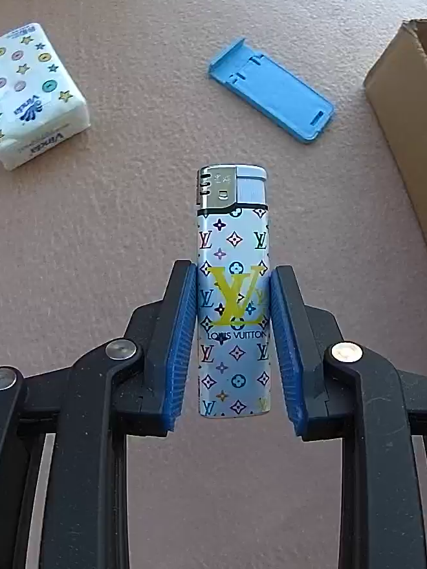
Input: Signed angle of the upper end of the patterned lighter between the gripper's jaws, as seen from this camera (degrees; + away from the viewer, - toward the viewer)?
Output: 0
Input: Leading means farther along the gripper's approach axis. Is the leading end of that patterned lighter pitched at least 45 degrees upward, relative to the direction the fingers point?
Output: Yes.
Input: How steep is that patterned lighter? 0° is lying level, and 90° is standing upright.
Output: 8 degrees.
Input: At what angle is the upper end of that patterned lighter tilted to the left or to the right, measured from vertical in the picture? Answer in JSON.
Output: {"direction": "left", "degrees": 1}
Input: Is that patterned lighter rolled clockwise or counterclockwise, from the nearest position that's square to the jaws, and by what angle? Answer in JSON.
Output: {"direction": "CCW", "degrees": 1}
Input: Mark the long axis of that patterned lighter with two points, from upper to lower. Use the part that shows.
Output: [232, 165] and [236, 418]
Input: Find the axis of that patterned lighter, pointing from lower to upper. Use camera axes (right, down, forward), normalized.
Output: x=-0.01, y=-1.00, z=0.01
